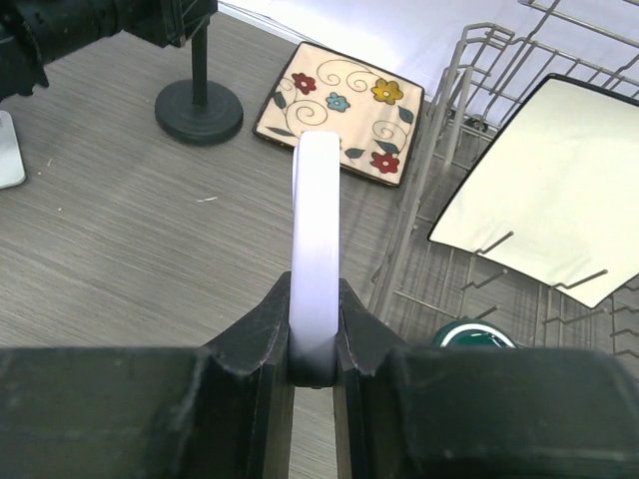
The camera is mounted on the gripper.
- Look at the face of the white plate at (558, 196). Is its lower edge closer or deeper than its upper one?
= deeper
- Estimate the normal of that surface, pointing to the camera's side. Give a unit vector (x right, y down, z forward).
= x=-0.30, y=0.73, z=-0.62
